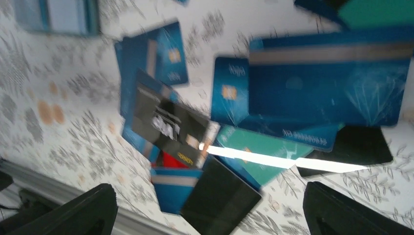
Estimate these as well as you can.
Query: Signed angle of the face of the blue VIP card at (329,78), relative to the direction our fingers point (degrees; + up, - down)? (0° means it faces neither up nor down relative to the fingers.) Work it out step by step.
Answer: Normal (right, down, forward): [-0.50, 0.21, -0.84]
Fingers: [0.03, -0.42, 0.91]
Result: 12
